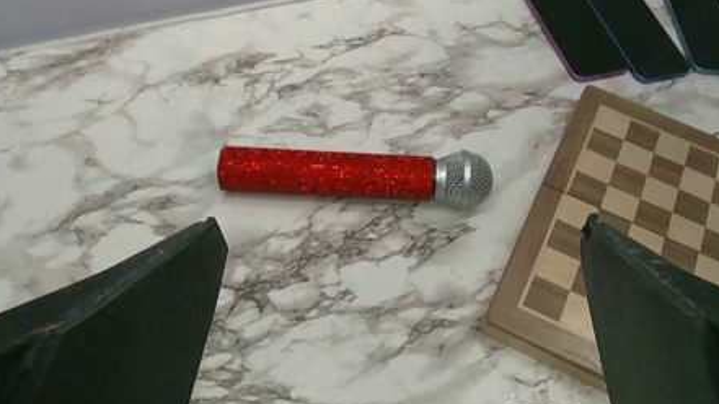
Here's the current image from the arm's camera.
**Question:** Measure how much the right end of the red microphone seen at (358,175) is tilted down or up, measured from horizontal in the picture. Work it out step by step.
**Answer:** Ends: right (493,181); left (217,168)
Result: Down by 3 deg.

